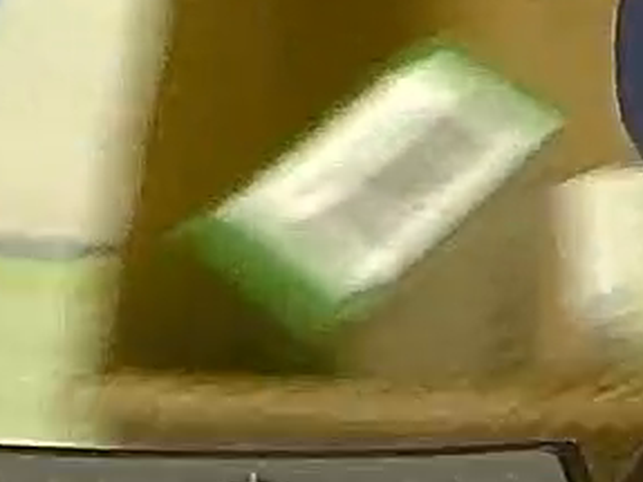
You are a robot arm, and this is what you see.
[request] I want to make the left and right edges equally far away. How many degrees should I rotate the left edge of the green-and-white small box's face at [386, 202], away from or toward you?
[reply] turn it toward me by 3°
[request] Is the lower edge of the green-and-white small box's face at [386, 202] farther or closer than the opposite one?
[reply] closer
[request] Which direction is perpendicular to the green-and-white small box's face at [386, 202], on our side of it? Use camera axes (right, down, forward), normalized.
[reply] x=-0.06, y=-0.58, z=-0.81
